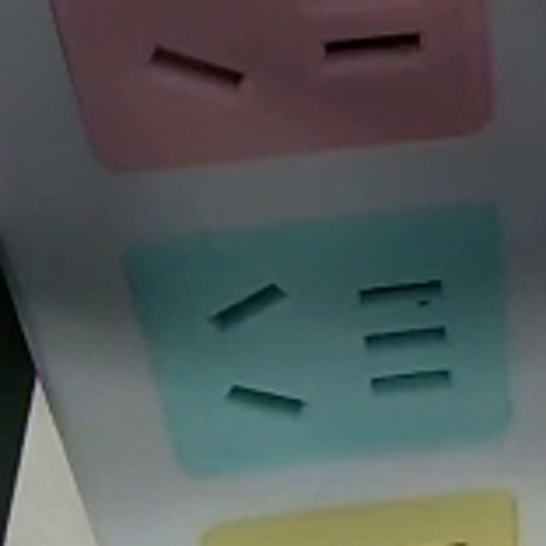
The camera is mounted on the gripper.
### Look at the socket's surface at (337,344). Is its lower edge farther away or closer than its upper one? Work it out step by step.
Normal (right, down, forward): (-0.02, 0.73, -0.68)
Result: Farther away.

